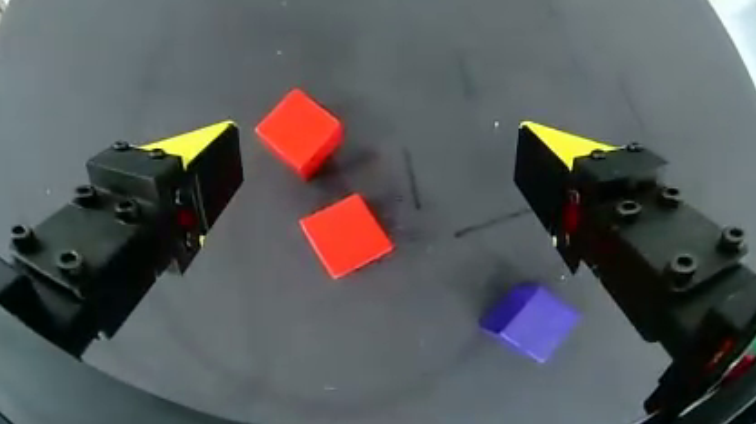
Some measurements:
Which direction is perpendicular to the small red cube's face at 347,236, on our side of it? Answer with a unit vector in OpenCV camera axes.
(0.07, -0.13, -0.99)
